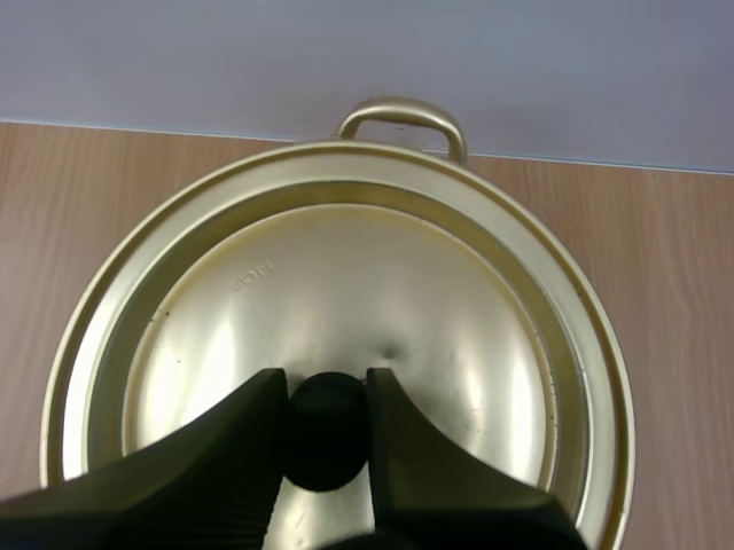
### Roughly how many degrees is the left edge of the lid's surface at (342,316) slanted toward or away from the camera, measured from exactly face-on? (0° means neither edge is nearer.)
5 degrees away from the camera

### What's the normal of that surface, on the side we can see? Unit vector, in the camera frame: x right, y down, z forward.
[-0.03, -0.18, -0.98]

